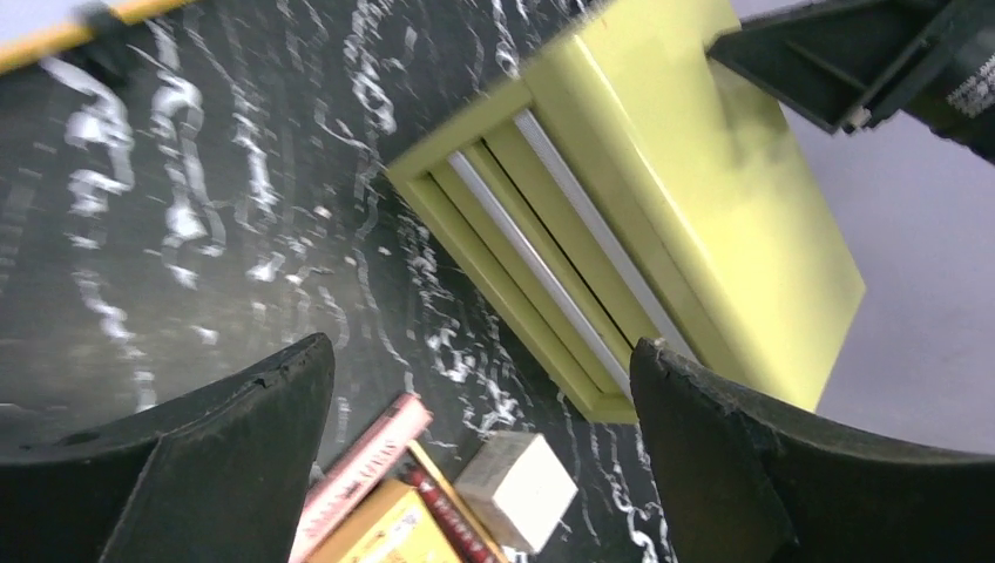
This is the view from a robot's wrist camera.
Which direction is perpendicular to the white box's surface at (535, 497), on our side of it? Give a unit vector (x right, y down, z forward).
(0.63, -0.20, -0.75)

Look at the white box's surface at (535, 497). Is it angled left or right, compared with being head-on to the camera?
right

